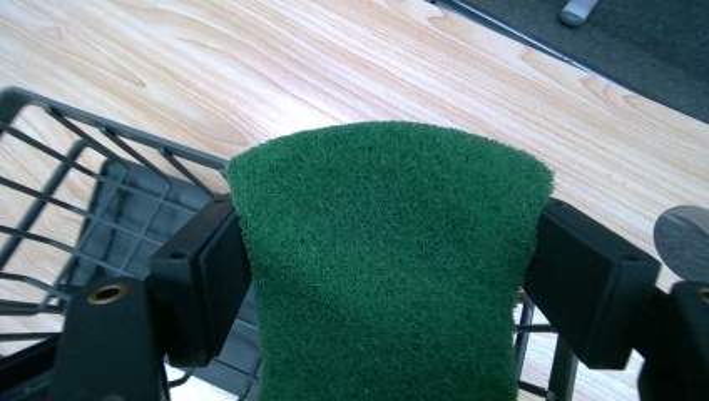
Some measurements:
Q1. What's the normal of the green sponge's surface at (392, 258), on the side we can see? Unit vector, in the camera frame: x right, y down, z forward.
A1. [0.00, -0.02, -1.00]

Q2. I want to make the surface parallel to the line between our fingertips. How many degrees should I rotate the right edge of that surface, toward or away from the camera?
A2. 0°

